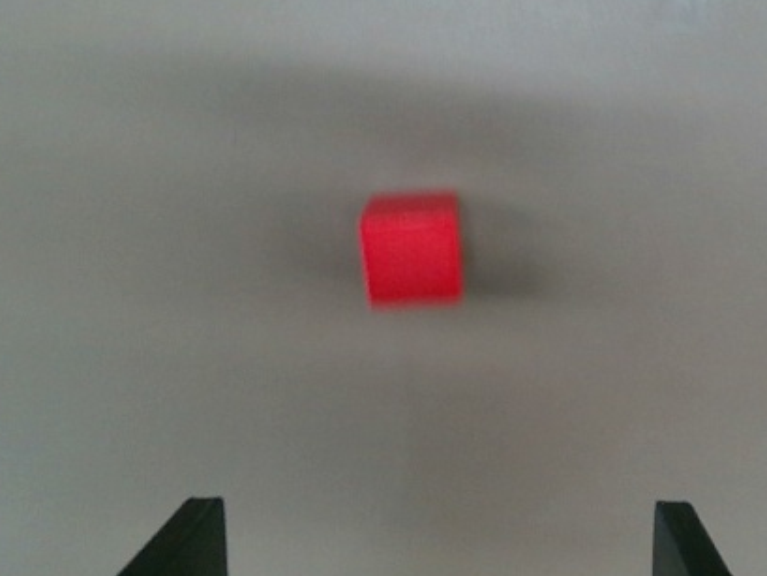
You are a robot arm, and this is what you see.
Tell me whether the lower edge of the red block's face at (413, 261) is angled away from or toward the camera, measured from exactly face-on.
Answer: Away
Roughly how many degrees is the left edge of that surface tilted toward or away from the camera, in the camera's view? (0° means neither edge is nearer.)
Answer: Away by 3°
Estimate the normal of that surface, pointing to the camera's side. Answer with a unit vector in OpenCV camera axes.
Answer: [-0.08, 0.42, -0.90]
